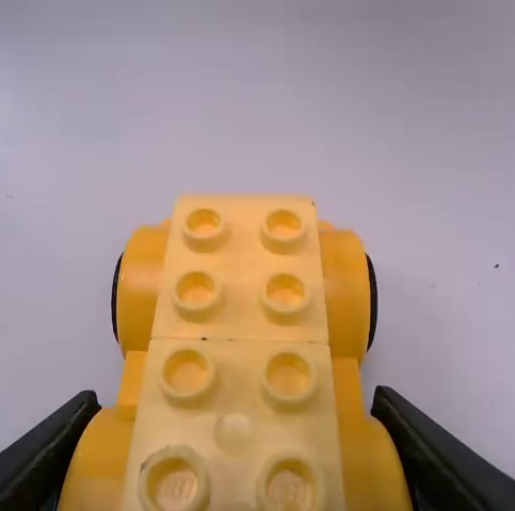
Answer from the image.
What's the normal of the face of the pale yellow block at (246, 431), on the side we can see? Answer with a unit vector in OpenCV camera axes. x=0.05, y=-0.55, z=-0.84
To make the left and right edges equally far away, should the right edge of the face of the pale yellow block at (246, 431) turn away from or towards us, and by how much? turn it towards us by 2°
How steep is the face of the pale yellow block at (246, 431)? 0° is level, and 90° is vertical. 4°
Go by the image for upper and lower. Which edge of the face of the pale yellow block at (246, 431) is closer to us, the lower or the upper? lower
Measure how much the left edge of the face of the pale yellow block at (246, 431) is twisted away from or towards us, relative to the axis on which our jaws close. towards by 1°
